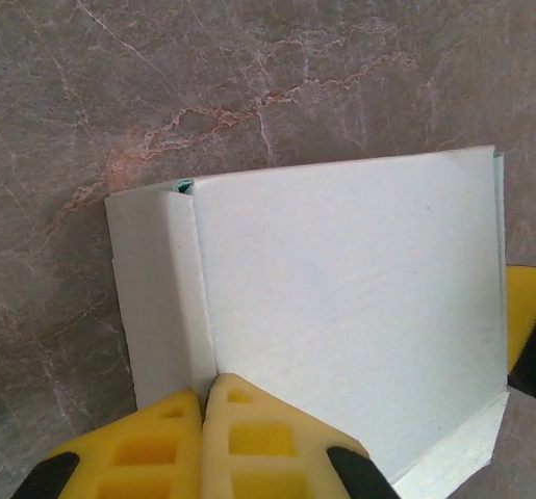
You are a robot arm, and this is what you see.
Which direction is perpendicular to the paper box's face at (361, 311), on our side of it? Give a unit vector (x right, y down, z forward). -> [0.66, 0.04, -0.75]
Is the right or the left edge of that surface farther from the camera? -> Right
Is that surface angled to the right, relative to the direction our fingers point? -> Yes
